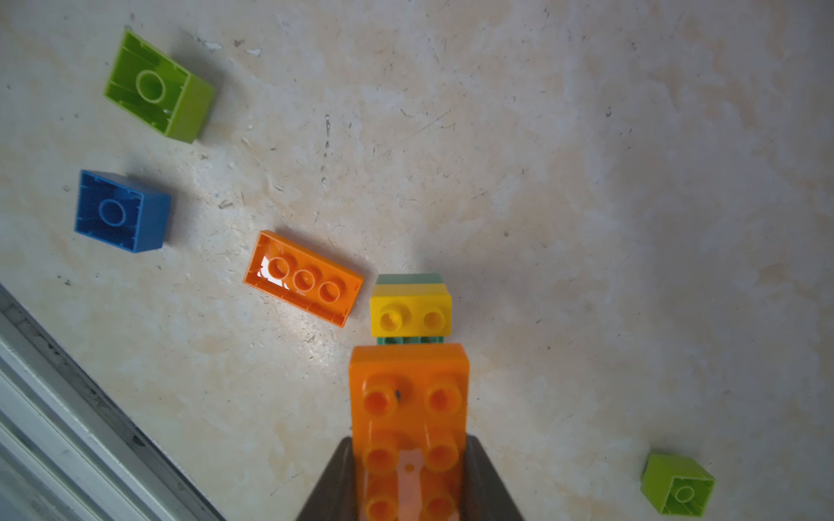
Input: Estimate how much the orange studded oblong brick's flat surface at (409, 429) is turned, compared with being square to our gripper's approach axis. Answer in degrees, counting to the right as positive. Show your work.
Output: Normal (right, down, forward): [0.07, 0.08, -0.99]
Fingers: [-0.01, -0.40, 0.92]
Result: 4
